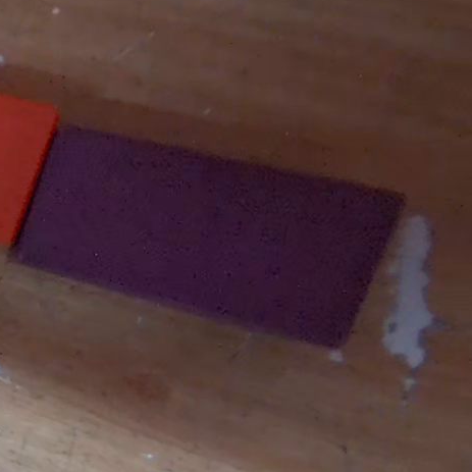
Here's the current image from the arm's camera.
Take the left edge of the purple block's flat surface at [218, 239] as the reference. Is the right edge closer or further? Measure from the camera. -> further
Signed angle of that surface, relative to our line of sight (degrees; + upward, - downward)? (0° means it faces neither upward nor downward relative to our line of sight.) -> 0
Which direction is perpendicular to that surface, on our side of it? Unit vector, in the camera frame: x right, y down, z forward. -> [0.34, 0.00, -0.94]
